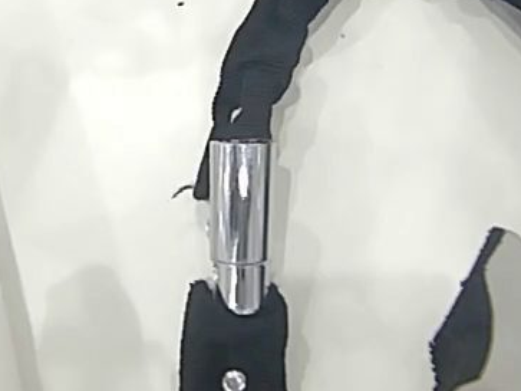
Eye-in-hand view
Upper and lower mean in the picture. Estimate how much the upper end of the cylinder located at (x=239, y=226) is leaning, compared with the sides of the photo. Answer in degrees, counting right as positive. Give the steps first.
Ends: upper (x=238, y=139); lower (x=241, y=315)
Result: -1
